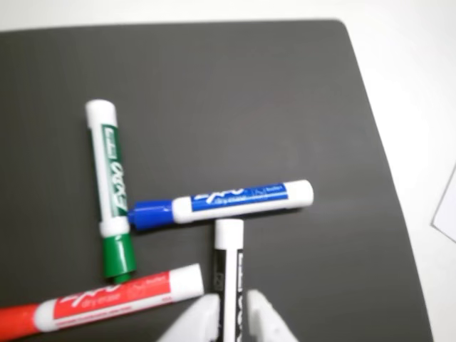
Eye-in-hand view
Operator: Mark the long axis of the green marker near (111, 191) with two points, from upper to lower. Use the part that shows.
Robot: (101, 100) and (120, 283)
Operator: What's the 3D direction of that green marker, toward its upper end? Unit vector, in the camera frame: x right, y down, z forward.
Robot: [-0.19, -0.96, 0.20]
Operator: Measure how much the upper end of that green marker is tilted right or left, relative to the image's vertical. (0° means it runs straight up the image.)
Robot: left by 6 deg
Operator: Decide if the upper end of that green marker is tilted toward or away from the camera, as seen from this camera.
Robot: away
